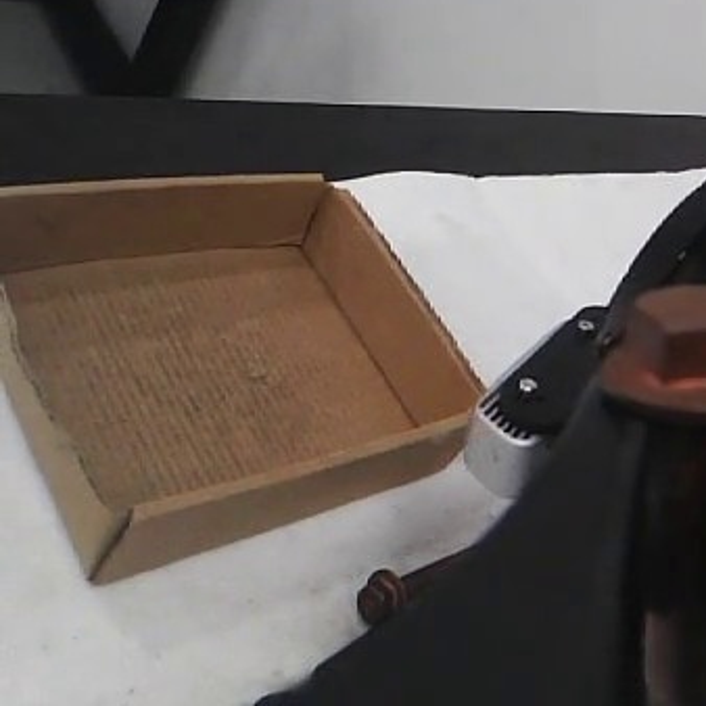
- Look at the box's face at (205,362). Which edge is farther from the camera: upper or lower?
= Upper
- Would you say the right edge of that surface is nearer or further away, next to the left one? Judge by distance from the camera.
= Further away
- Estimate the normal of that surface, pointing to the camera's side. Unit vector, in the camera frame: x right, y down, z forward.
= x=0.36, y=-0.65, z=-0.67
